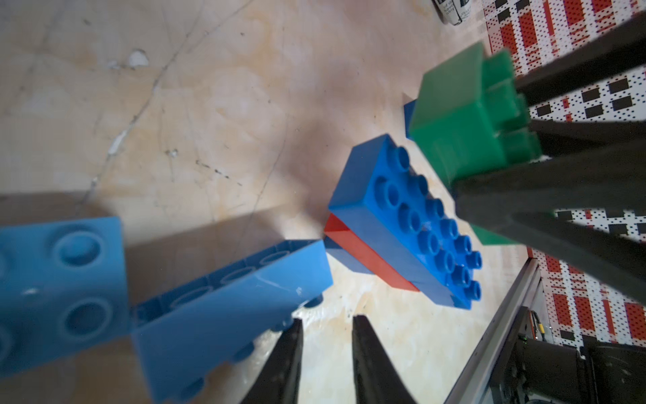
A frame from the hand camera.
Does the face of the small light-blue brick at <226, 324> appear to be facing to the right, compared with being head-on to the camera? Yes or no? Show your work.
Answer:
Normal (right, down, forward): (0.63, -0.08, -0.77)
Result: yes
